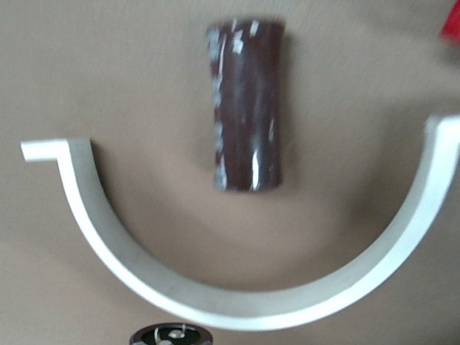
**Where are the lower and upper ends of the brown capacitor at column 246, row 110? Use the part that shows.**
column 252, row 190 and column 239, row 19

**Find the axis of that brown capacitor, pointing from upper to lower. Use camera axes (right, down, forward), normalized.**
(0.09, 0.98, 0.17)

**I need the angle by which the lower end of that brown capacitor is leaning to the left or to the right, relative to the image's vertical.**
Right by 4 deg.

